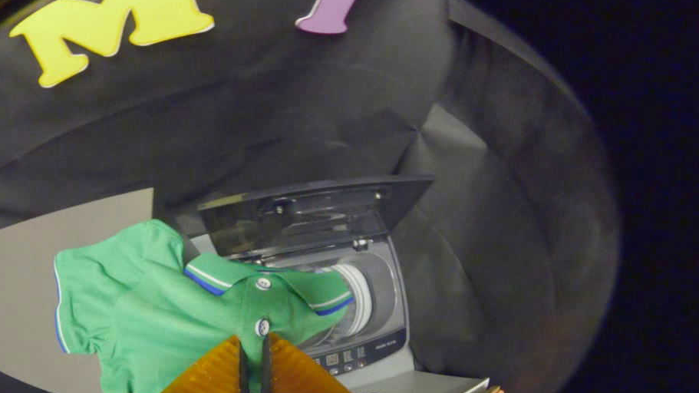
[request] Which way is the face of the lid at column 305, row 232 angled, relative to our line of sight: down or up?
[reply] down
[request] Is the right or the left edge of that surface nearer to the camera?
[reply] left
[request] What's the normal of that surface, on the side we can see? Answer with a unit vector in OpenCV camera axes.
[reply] (0.37, 0.77, -0.52)
